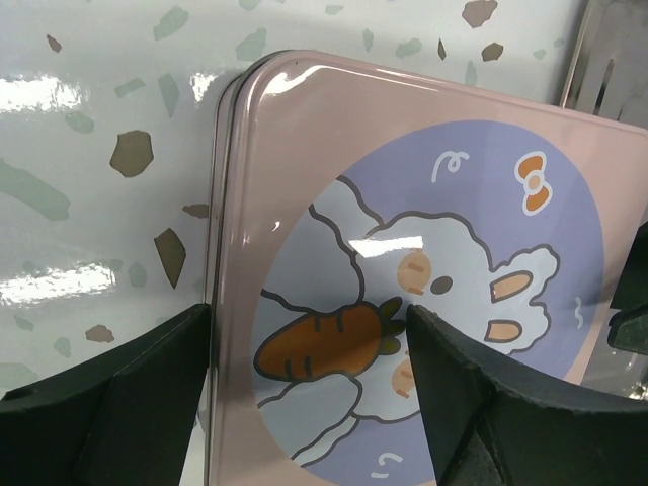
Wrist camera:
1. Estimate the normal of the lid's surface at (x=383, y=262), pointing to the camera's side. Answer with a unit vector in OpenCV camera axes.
[0.34, 0.29, -0.89]
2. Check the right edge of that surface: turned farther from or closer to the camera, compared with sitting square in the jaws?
farther from the camera
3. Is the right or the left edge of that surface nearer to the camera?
the left edge
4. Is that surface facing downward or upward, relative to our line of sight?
downward
